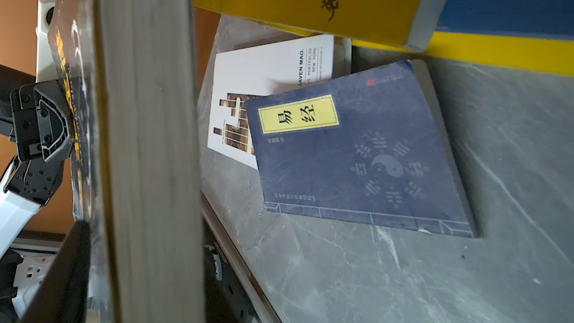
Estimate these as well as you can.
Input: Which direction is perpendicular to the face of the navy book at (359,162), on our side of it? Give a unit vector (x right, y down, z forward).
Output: [-0.60, 0.09, -0.79]
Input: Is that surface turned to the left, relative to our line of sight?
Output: Yes
